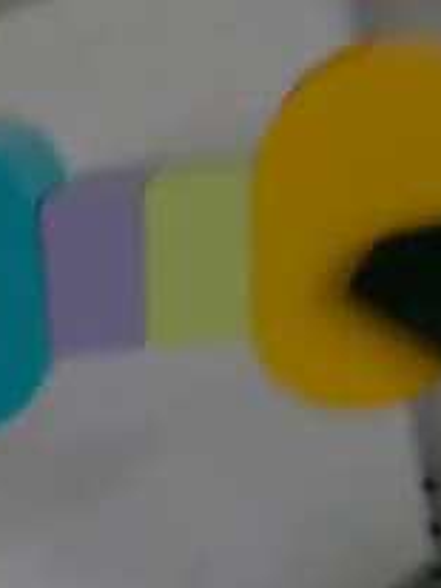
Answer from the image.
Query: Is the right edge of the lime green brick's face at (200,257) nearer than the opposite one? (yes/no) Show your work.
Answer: Normal (right, down, forward): [-0.19, 0.11, -0.98]
Result: yes
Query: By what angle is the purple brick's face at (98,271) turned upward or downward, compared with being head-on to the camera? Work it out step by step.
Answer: Normal (right, down, forward): [-0.12, 0.09, -0.99]
Result: downward by 4°
